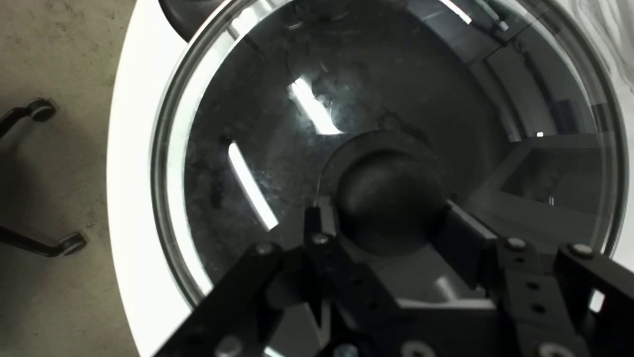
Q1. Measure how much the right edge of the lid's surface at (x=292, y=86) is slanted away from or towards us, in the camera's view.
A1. towards us by 5 degrees

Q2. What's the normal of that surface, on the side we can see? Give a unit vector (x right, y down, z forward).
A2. x=-0.03, y=0.05, z=-1.00

